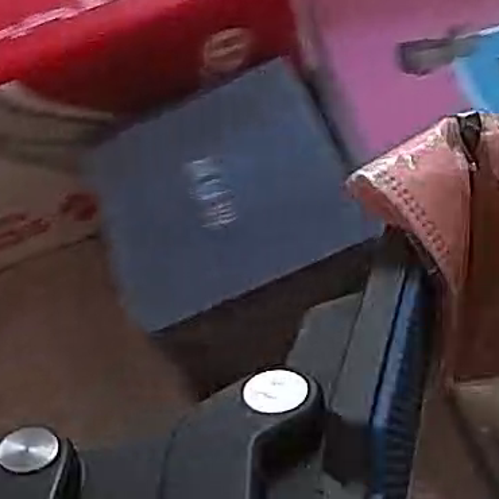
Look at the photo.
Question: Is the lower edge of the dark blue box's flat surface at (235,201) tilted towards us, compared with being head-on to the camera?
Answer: Yes.

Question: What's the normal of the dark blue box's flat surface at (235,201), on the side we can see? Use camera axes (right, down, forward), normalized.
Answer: (-0.22, -0.42, -0.88)

